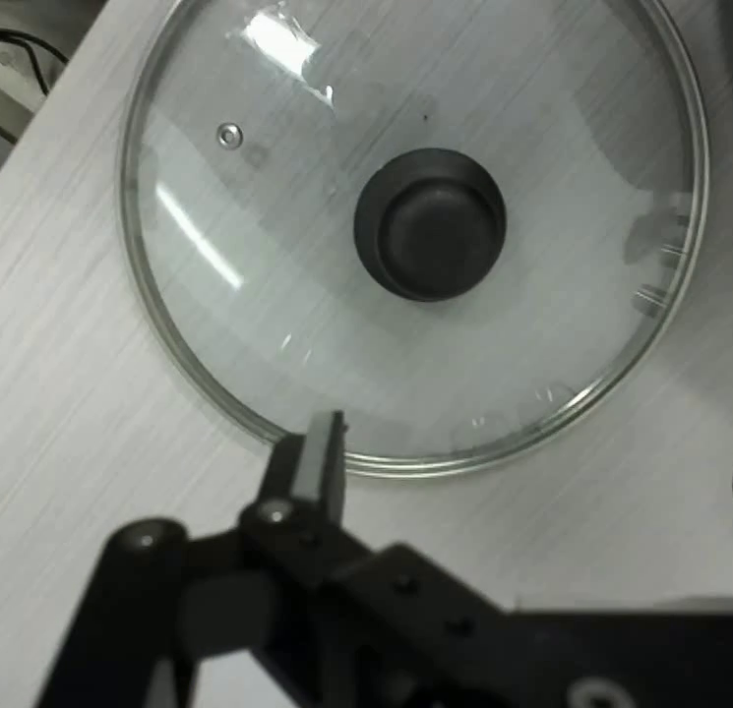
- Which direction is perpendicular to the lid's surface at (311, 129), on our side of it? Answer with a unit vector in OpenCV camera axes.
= x=0.03, y=0.36, z=-0.93
